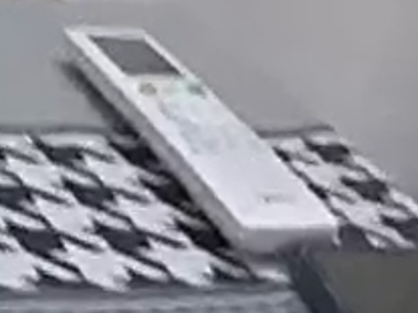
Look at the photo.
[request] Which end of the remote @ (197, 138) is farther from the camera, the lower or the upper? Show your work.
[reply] Ends: lower (312, 264); upper (76, 17)
Axis, upper to lower (right, down, forward): (0.48, 0.46, -0.75)
Result: upper
